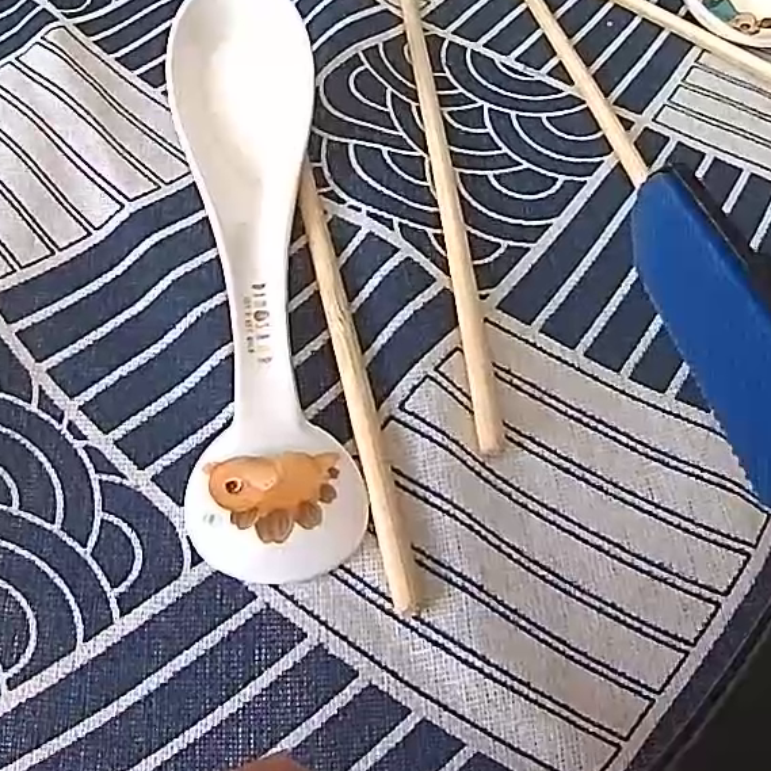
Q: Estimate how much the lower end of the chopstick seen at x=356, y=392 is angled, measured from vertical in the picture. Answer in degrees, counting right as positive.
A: 14
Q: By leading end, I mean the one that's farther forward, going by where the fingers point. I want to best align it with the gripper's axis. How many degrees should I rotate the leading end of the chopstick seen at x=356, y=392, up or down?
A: Turn it 14° down.
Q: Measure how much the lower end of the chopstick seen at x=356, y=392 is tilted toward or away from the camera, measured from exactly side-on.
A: 31° toward.
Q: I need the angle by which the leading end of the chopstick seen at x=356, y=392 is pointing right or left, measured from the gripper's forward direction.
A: 8° left.
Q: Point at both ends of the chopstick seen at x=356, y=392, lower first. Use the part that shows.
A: x=412, y=614 and x=302, y=166
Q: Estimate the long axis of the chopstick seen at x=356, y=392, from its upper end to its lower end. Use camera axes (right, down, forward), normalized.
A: (0.23, 0.85, -0.47)
